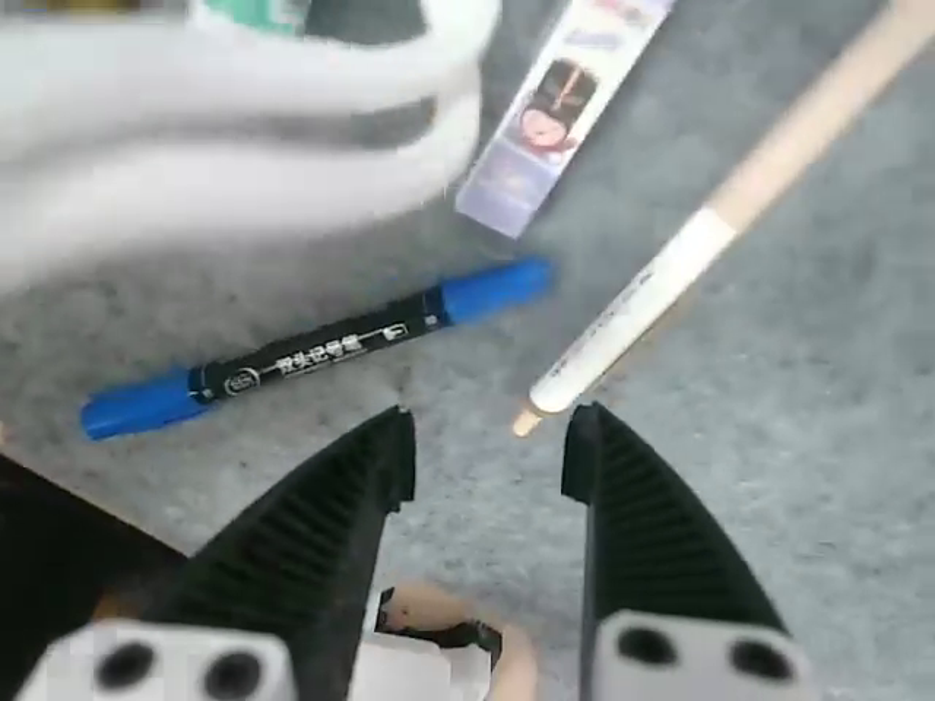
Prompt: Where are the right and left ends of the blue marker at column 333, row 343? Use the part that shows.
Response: column 552, row 269 and column 82, row 428

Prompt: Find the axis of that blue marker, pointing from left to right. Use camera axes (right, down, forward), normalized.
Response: [0.92, -0.29, -0.28]

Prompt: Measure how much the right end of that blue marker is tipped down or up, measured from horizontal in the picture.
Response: up by 19 deg

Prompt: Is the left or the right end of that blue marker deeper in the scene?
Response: left

